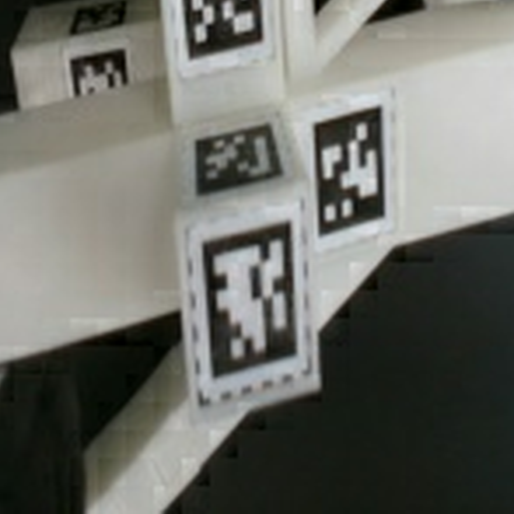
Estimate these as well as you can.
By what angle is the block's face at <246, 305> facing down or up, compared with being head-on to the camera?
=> 29 degrees down
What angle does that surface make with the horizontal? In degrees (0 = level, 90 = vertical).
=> 1 degree
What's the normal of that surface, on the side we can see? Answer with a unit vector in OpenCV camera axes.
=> (0.11, 0.44, -0.89)
